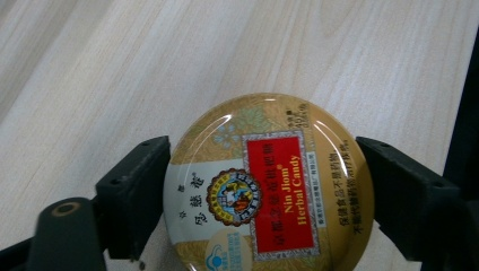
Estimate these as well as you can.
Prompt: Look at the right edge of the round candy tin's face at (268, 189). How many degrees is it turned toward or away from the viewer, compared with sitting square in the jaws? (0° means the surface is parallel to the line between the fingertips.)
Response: 1° away

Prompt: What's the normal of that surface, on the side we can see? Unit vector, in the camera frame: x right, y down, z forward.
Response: [0.01, -0.19, -0.98]

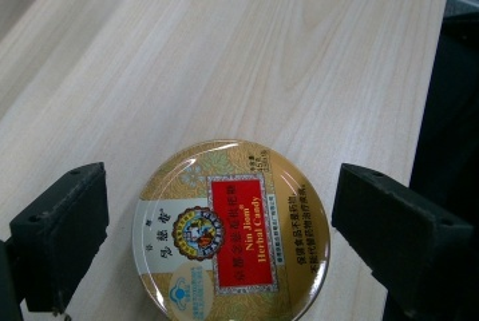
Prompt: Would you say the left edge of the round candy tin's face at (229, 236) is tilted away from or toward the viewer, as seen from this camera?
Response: Toward

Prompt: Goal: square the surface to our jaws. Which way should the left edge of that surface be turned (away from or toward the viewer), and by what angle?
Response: Turn it 2° away from the viewer

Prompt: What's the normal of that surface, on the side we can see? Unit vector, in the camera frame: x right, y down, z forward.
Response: [0.18, -0.32, -0.93]

